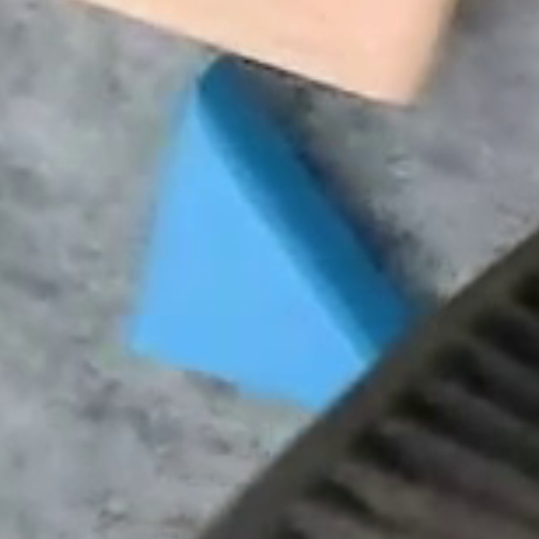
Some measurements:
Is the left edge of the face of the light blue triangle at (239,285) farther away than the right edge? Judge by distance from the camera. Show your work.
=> Normal (right, down, forward): (-0.38, 0.60, -0.70)
Result: Yes.
